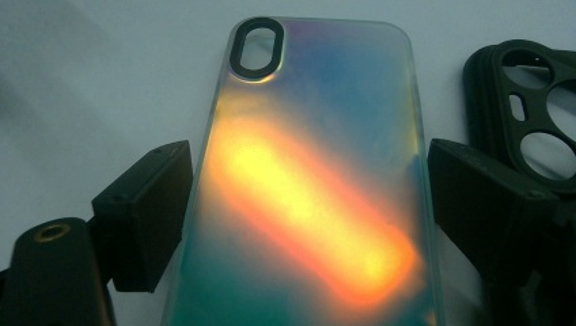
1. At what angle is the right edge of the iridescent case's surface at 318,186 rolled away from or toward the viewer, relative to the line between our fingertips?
toward the viewer by 2°
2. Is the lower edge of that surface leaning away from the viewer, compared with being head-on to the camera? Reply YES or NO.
NO
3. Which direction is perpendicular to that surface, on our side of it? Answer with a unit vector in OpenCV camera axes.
x=-0.02, y=-0.42, z=-0.91
